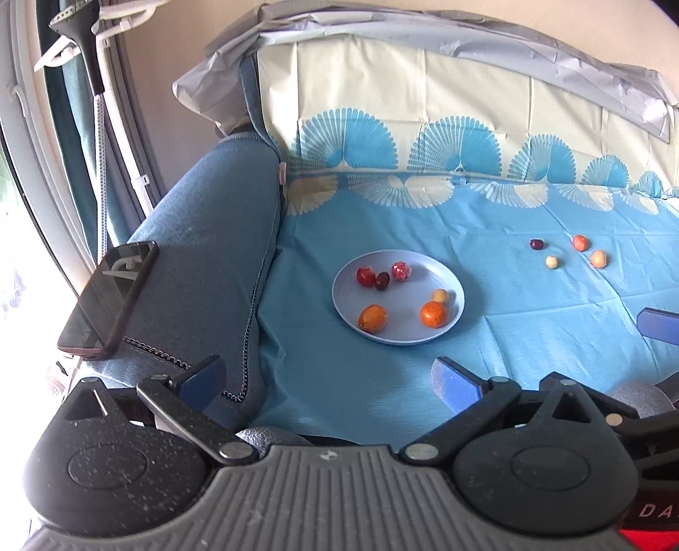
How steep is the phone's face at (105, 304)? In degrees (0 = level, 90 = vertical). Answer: 5°.
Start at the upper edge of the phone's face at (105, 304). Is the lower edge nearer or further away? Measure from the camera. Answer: Nearer.
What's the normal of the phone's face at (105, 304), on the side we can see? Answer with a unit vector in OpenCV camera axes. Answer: (0.04, -0.76, -0.65)
